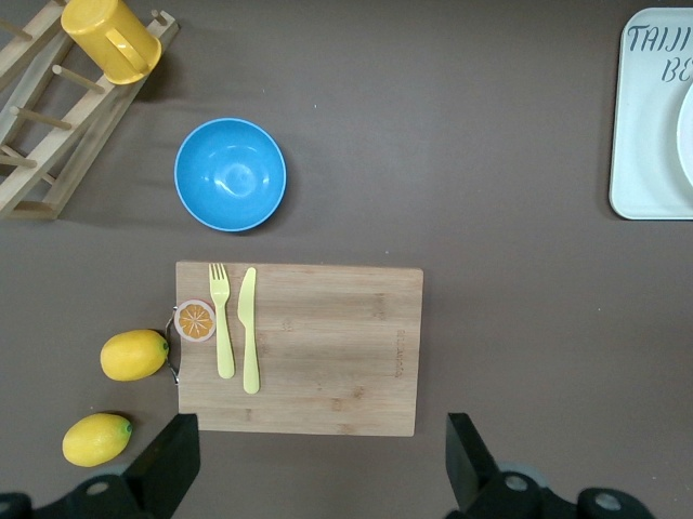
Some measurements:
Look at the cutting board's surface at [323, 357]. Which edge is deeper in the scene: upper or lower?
the lower edge
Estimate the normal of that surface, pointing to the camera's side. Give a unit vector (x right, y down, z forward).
x=0.00, y=0.10, z=-1.00
